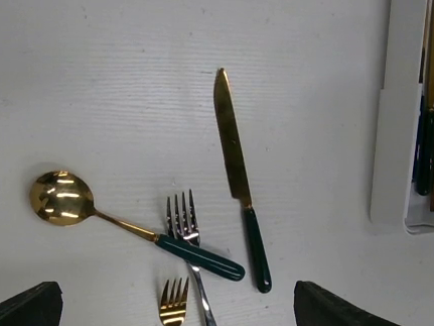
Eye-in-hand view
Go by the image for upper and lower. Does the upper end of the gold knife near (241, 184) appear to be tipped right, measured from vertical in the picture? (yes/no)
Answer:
No
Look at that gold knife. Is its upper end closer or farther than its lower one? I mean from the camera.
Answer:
Closer
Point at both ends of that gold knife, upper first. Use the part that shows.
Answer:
(213, 70) and (266, 292)
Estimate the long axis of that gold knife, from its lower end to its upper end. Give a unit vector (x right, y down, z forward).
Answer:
(-0.25, -0.96, -0.09)
